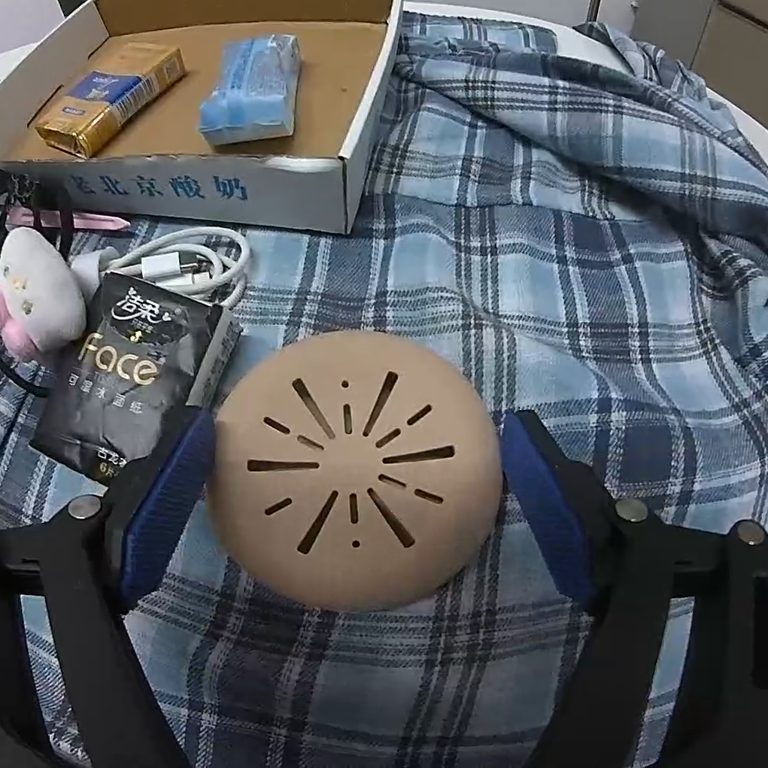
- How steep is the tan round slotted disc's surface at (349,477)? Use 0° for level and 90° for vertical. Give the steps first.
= Normal (right, down, forward): x=0.02, y=-0.34, z=-0.94
Up: x=0.04, y=-0.35, z=-0.93
Result: 1°
